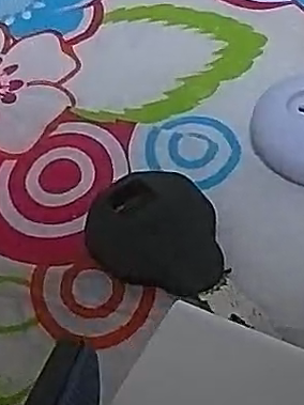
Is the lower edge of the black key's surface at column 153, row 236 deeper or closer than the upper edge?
Closer
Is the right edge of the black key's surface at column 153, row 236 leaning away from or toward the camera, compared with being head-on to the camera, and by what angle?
Toward the camera by 9 degrees
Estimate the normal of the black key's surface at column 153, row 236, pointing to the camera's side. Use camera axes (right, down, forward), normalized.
x=-0.13, y=-0.60, z=-0.79
